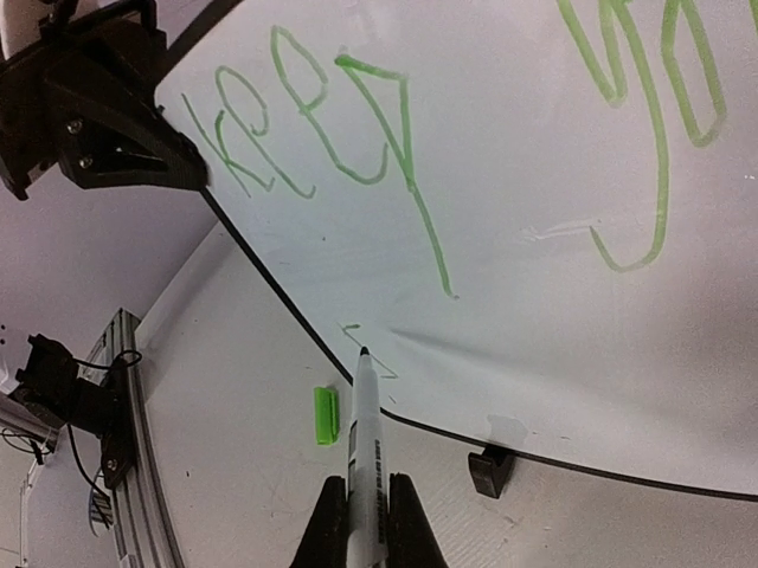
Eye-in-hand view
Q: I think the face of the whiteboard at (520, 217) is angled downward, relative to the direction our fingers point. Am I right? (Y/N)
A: Y
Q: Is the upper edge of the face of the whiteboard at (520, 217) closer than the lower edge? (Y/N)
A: Y
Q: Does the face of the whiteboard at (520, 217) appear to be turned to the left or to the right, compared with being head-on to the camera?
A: To the left
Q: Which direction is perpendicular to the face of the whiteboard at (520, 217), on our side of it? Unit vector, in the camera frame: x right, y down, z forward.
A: (-0.50, 0.70, -0.51)
